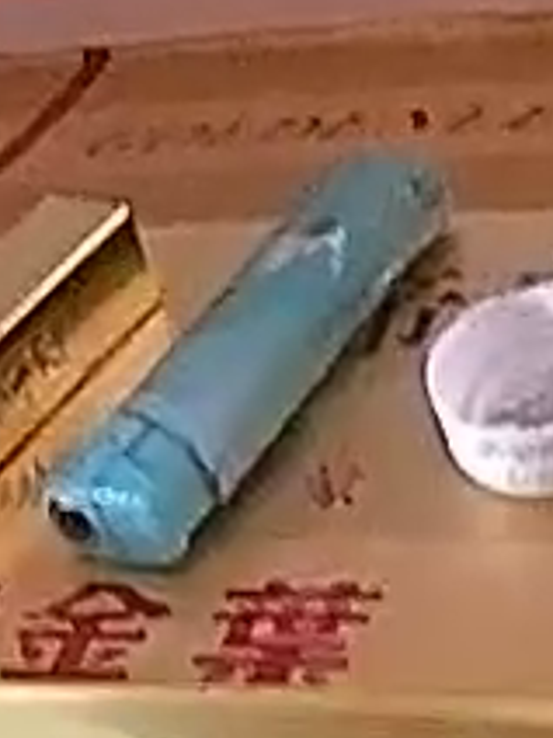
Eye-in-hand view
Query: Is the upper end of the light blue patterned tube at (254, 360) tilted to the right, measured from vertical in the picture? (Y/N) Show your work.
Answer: Ends: upper (423, 159); lower (90, 566)
Result: Y
